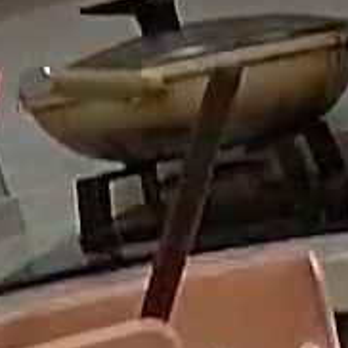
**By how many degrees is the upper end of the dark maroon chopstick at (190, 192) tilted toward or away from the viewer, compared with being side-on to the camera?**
3° toward.

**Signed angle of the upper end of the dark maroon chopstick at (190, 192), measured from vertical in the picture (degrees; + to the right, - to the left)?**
16

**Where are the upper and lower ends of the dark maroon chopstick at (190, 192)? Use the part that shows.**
(227, 67) and (154, 320)

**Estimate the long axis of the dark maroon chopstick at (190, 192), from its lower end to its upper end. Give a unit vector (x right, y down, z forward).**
[0.25, -0.97, -0.04]

